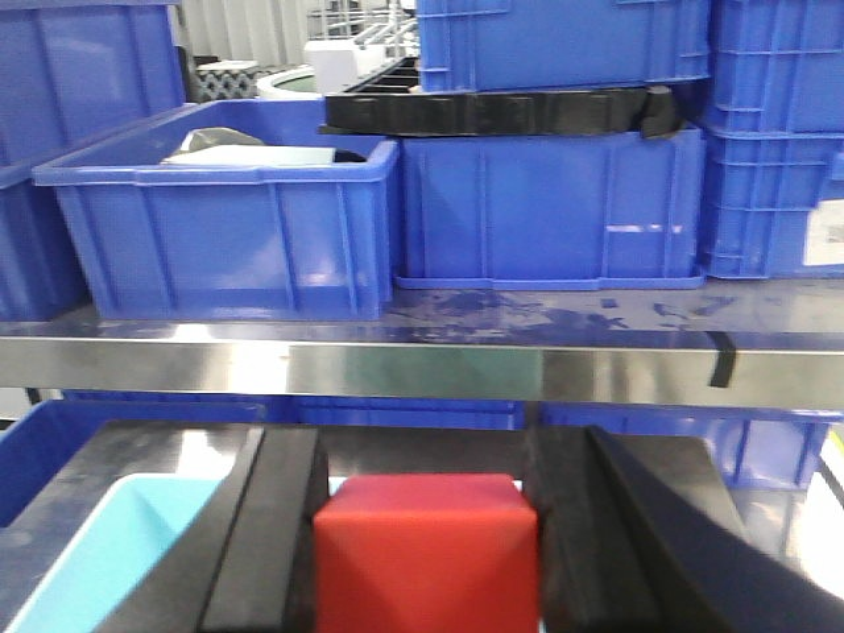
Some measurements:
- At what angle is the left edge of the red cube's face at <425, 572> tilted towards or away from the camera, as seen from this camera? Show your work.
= Normal (right, down, forward): [0.03, 0.15, -0.99]
Result: 2 deg towards.
